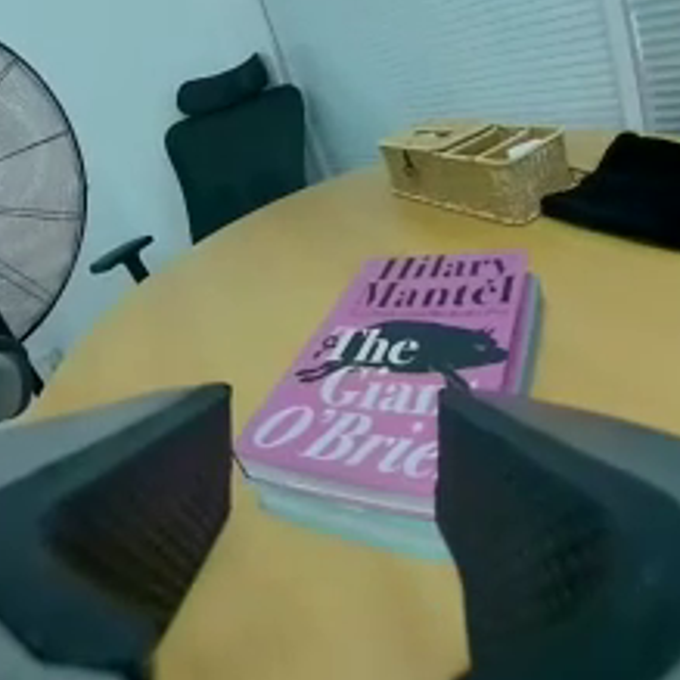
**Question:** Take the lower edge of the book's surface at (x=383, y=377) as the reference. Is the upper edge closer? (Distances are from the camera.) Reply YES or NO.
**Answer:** NO

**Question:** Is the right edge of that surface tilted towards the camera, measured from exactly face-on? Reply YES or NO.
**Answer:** YES

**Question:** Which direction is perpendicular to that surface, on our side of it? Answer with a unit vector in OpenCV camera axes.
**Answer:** (-0.32, -0.76, -0.57)

